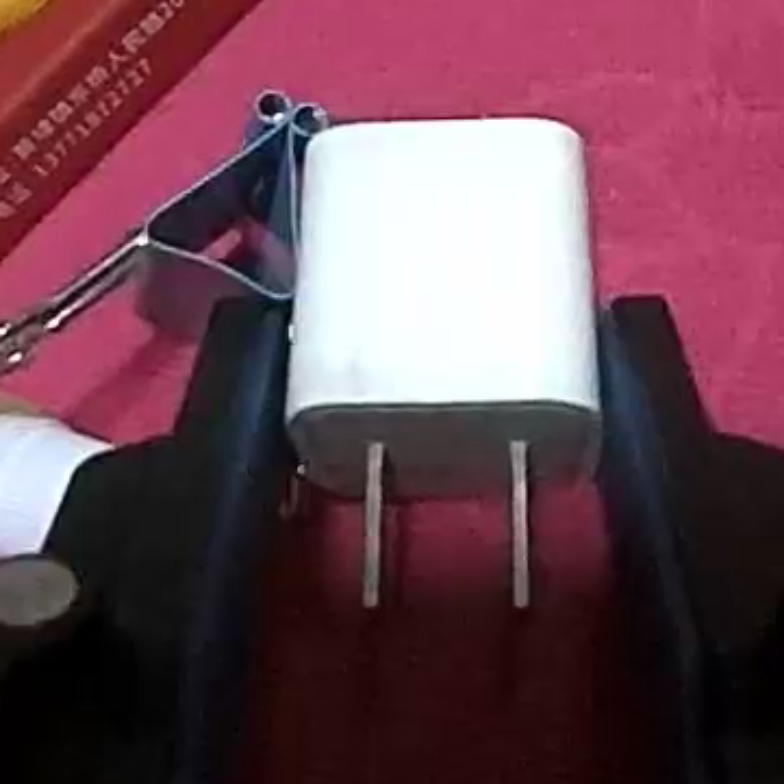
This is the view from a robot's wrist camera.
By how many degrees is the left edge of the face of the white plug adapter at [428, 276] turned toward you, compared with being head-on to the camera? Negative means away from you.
-6
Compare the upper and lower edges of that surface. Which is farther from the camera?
upper
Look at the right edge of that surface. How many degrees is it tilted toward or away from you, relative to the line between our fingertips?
toward by 5°
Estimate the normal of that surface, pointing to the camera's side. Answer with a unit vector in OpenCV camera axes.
x=-0.11, y=-0.38, z=-0.92
